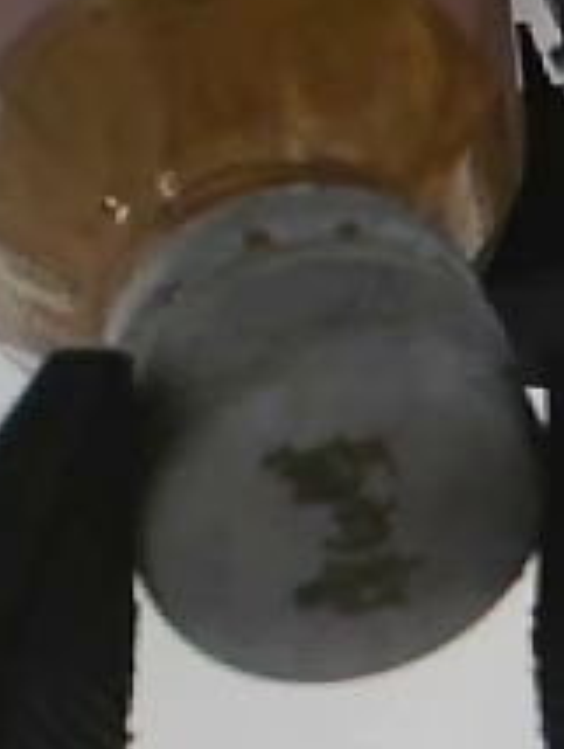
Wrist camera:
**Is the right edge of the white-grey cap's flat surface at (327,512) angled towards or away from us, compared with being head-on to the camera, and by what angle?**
7 degrees away.

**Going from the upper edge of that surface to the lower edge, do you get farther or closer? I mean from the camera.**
Farther.

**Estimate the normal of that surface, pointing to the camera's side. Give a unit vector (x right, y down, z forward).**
(0.08, 0.35, -0.93)

